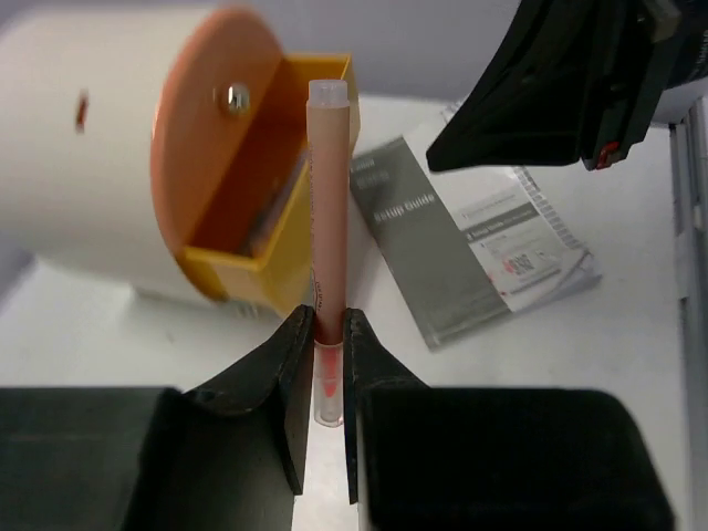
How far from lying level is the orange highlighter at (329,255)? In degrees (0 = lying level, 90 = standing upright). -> 57 degrees.
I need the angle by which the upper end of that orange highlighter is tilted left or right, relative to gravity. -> 19 degrees right.
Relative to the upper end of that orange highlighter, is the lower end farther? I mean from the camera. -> Yes.
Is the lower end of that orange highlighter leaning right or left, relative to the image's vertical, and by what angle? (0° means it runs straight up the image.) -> 0 degrees.
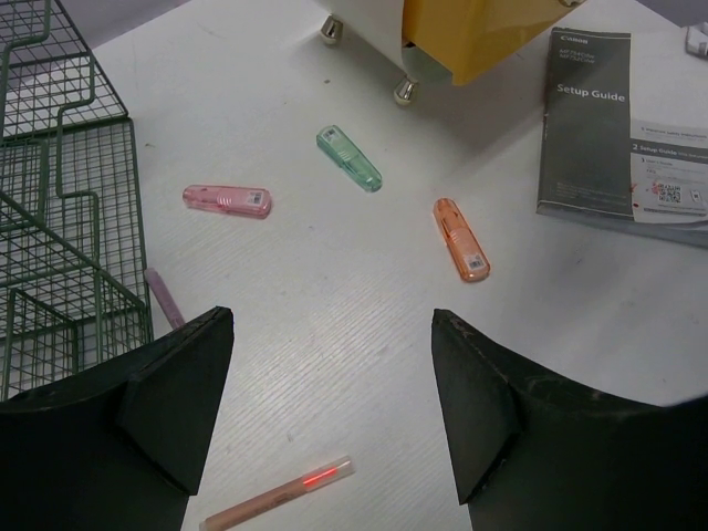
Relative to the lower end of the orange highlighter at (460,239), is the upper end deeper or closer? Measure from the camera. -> Deeper.
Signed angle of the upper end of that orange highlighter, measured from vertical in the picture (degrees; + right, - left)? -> -26
